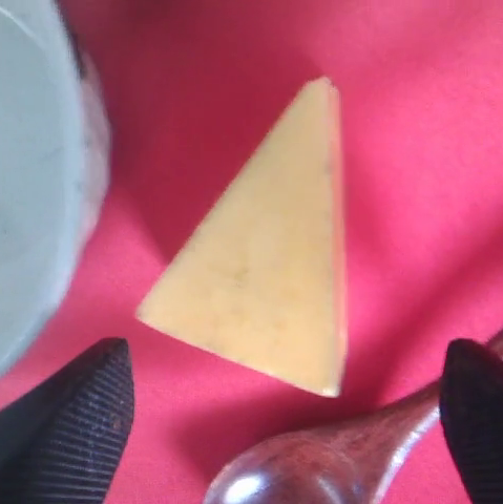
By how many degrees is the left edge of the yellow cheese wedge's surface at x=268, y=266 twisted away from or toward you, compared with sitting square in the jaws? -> 11° away
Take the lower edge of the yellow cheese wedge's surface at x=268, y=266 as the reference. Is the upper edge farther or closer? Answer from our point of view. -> Closer
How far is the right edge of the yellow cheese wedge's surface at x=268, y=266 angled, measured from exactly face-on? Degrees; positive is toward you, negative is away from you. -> 12
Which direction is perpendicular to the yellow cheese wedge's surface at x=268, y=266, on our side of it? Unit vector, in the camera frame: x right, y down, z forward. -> (-0.24, 0.20, -0.95)
